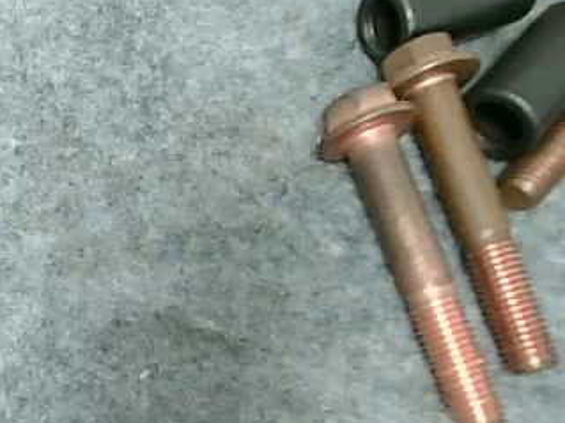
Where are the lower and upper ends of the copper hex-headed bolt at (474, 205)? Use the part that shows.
(532, 371) and (415, 38)
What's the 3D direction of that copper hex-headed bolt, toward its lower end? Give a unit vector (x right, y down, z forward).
[0.30, 0.92, -0.27]
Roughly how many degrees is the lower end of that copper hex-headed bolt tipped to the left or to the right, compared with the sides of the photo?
19° to the right
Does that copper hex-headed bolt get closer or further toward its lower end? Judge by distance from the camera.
closer
